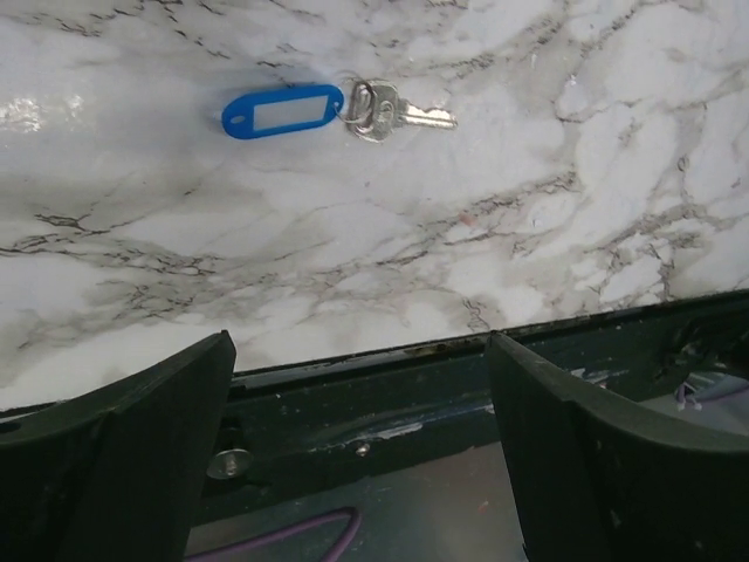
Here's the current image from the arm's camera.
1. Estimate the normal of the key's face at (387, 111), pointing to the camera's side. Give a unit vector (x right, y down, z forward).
x=0.35, y=0.58, z=-0.74
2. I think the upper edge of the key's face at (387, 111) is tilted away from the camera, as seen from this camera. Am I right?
No.
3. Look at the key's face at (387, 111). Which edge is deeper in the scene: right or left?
The right edge.
